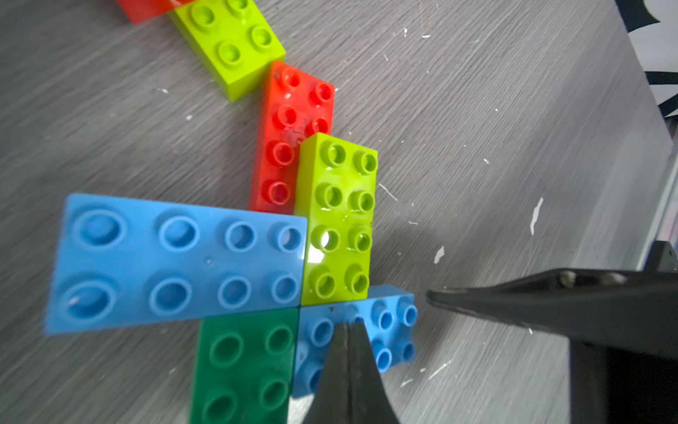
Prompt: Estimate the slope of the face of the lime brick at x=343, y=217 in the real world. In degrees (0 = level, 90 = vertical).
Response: 8 degrees

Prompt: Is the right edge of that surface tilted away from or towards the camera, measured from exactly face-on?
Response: away

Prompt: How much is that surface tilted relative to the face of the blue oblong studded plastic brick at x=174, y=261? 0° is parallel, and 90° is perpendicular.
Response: 5 degrees

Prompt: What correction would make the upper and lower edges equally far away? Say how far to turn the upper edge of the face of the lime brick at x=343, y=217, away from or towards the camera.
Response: 0 degrees

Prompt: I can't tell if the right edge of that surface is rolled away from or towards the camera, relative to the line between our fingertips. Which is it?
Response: away

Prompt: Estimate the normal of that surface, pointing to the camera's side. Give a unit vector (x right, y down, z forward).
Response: [0.47, -0.02, -0.88]

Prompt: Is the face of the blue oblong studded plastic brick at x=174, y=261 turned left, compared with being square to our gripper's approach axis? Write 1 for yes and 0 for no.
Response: 0

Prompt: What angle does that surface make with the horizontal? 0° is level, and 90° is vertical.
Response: 12 degrees

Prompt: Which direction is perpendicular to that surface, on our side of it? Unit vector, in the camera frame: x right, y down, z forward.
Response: [0.53, 0.04, -0.85]

